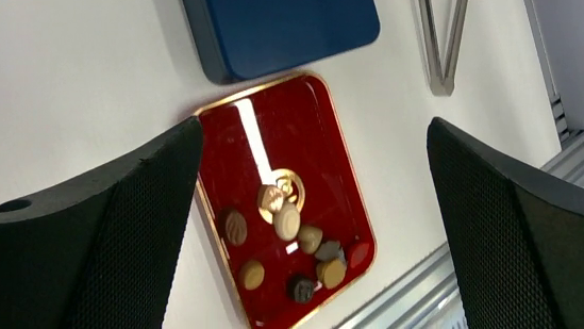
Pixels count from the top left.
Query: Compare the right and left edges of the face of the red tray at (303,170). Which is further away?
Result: Right
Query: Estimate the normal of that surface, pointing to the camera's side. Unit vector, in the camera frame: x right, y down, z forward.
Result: [0.46, 0.08, -0.88]
